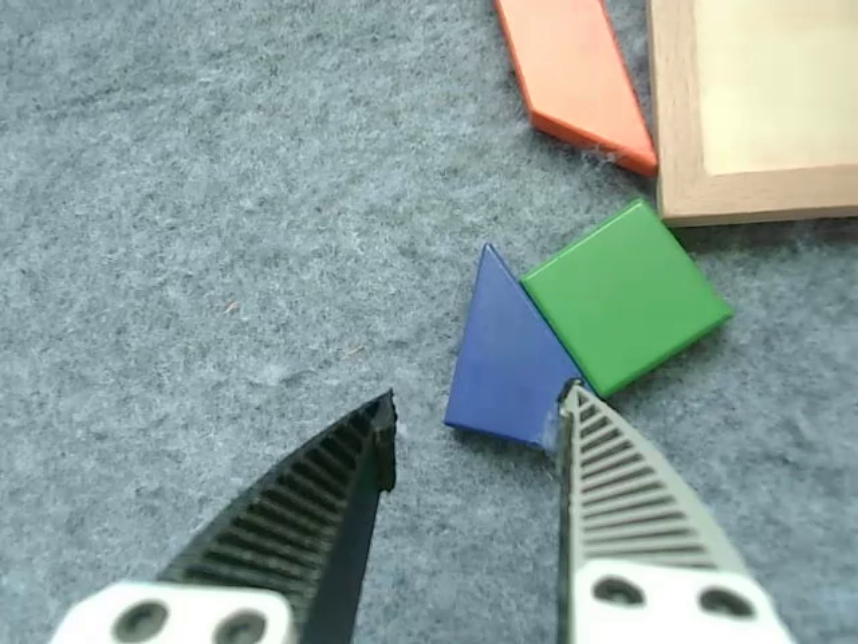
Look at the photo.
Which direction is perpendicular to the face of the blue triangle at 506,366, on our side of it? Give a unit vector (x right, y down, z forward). [-0.25, -0.15, -0.96]
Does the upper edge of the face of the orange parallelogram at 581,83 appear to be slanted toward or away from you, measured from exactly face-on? Away
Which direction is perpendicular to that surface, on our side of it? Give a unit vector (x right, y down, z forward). [-0.20, -0.17, -0.97]
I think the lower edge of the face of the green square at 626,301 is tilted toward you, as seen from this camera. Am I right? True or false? True
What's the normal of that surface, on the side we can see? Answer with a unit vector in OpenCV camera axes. [-0.21, -0.16, -0.96]
